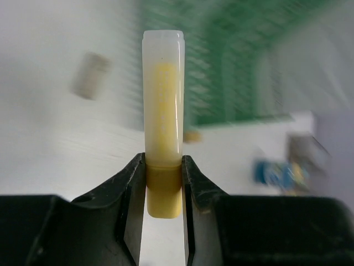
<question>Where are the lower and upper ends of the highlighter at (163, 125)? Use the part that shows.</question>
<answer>(164, 218) and (163, 30)</answer>
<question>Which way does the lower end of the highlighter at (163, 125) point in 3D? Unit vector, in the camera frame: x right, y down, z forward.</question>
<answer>(0.00, 0.99, 0.12)</answer>
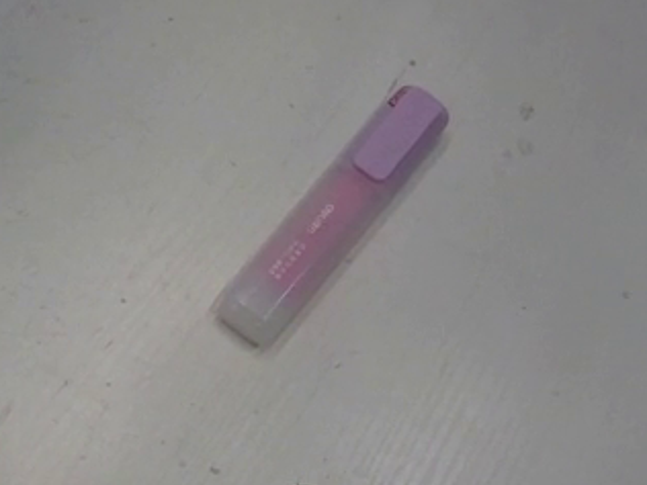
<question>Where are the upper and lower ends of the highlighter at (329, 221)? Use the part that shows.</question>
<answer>(434, 97) and (235, 332)</answer>
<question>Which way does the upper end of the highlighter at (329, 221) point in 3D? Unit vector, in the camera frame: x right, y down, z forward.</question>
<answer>(0.59, -0.72, 0.36)</answer>
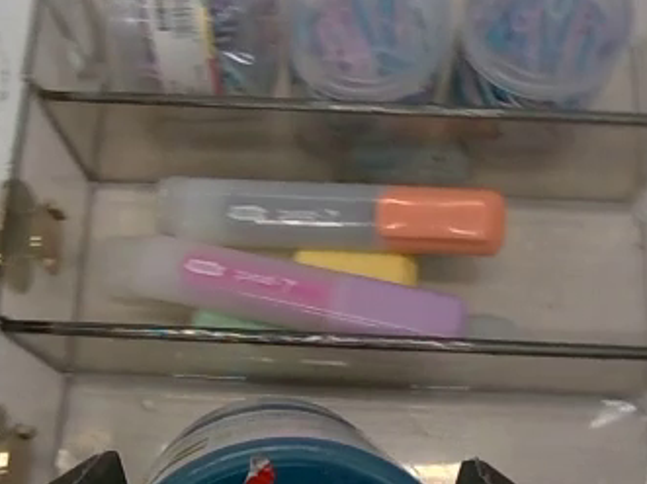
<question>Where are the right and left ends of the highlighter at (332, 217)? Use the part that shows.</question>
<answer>(505, 226) and (159, 208)</answer>
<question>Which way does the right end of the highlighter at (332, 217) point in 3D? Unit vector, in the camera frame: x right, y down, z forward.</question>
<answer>(0.99, 0.05, -0.13)</answer>
